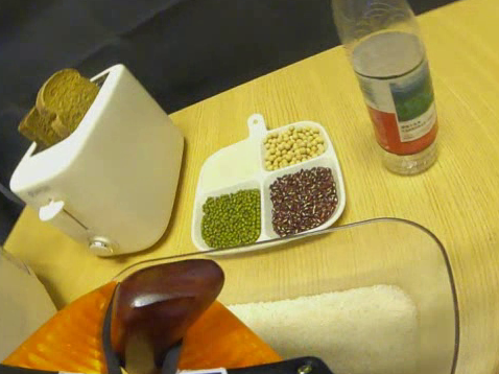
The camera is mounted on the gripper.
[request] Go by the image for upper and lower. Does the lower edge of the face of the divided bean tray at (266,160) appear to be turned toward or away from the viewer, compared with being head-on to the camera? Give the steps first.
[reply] Normal (right, down, forward): (-0.43, -0.58, -0.69)
Result: Toward
